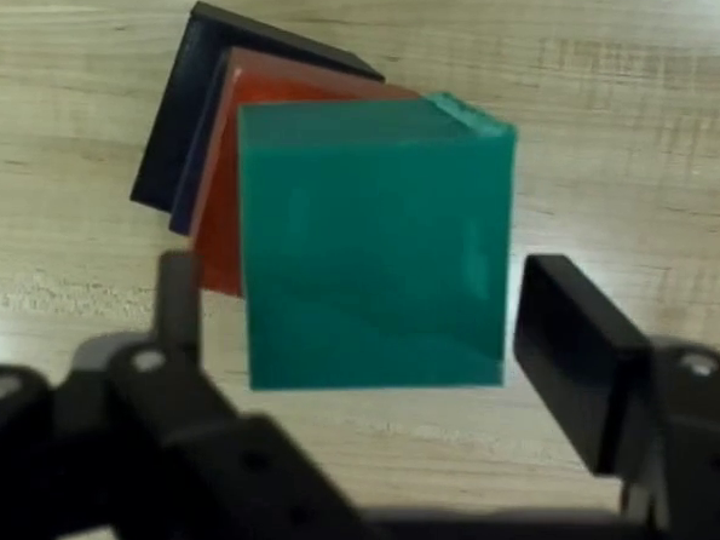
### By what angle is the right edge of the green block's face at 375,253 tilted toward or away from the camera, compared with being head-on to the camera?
4° away.

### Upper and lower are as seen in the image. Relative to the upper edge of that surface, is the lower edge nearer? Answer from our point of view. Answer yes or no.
No.

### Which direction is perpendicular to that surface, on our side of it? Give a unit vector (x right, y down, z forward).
(0.05, 0.36, -0.93)

